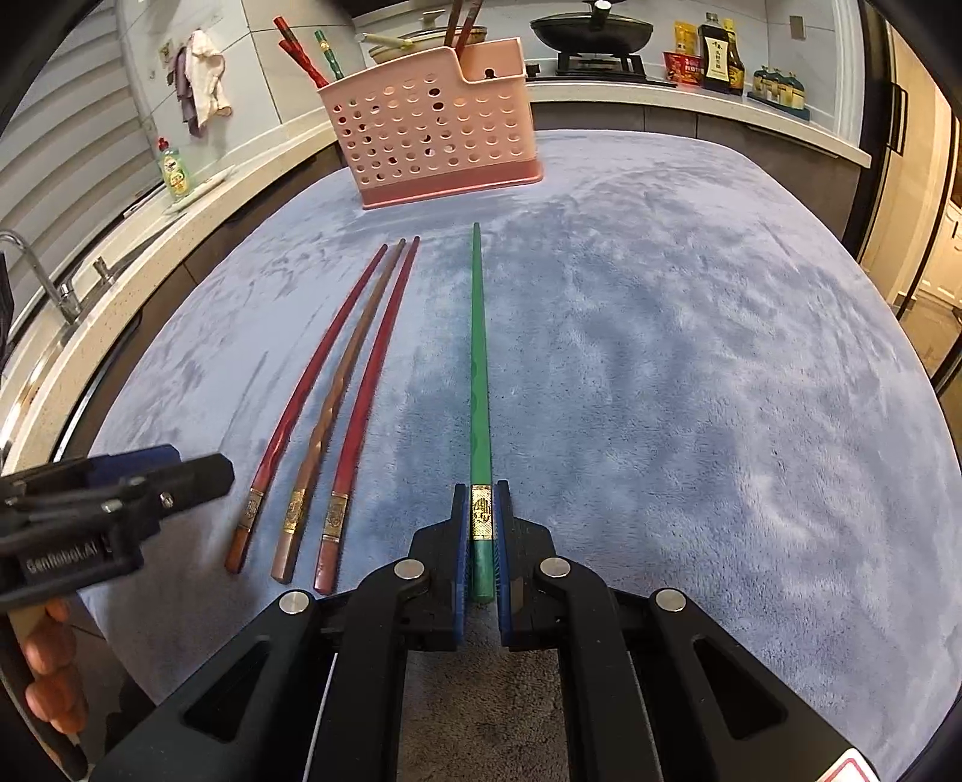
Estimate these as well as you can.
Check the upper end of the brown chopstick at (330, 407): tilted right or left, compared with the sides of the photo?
right

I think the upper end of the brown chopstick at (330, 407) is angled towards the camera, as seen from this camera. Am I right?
no

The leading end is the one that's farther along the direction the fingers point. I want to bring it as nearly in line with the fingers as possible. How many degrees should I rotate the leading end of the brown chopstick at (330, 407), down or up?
turn it 38 deg down

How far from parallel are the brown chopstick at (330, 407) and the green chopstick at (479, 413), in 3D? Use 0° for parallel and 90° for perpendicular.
5 deg

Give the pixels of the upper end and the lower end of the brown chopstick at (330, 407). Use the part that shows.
(404, 239) and (280, 582)

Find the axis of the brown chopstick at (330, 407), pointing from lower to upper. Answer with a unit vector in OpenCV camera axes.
(0.07, -0.77, 0.64)

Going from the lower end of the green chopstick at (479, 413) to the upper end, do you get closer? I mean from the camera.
no

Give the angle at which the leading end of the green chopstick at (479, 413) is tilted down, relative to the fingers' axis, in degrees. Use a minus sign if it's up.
-37

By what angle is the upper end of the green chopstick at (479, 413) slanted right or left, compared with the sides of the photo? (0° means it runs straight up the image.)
1 deg left

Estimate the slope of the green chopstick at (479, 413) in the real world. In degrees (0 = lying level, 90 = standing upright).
1 deg

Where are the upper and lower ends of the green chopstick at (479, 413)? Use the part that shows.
(476, 222) and (483, 603)

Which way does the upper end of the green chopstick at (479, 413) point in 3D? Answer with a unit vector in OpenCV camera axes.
(-0.02, -0.77, 0.64)

